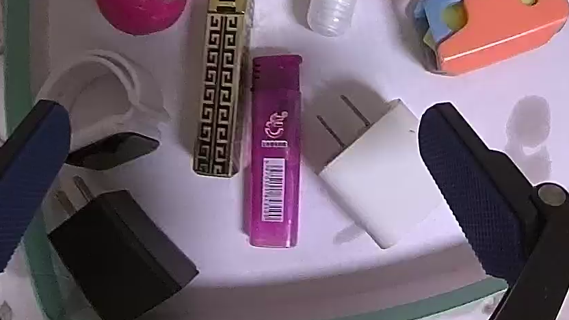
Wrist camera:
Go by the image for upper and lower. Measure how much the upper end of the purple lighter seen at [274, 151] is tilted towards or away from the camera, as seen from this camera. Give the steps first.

Ends: upper [273, 55]; lower [274, 247]
Axis, lower to upper (right, down, forward): [-0.01, -0.99, -0.11]
Result: towards by 5°

